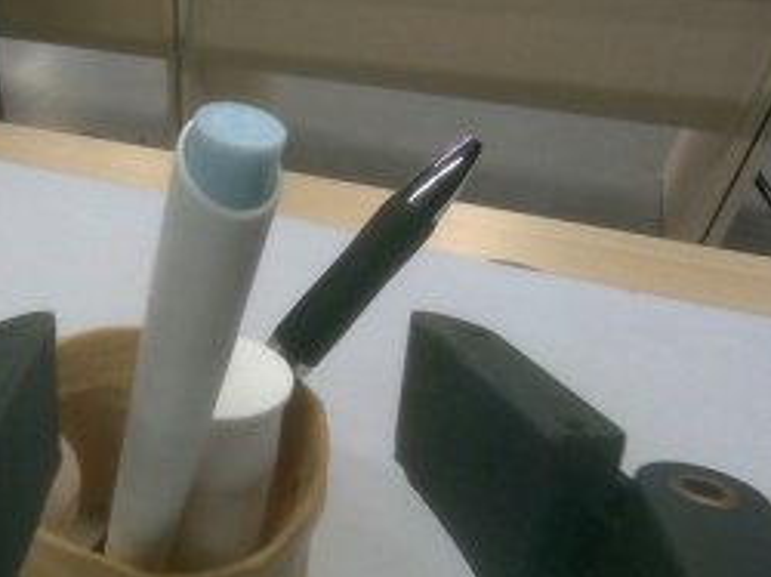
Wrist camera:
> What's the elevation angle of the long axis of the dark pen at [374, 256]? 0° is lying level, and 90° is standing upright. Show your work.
Ends: upper [476, 140]; lower [282, 361]
Axis, lower to upper (right, down, forward): [0.65, -0.75, -0.12]
Up: [0.15, -0.82, -0.55]
Result: 51°.
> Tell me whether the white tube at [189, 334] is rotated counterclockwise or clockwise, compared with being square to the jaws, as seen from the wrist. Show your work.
Ends: lower [133, 564]; upper [245, 106]
Axis, upper to lower (right, down, forward): [-0.35, 0.76, 0.55]
Fingers: [-0.30, -0.26, 0.92]
Result: CW.
